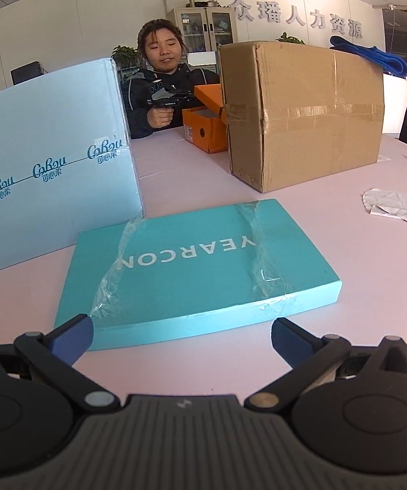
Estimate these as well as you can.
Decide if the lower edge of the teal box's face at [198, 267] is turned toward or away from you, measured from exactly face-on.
Toward
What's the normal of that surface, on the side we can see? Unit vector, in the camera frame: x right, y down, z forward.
[-0.09, -0.81, -0.58]
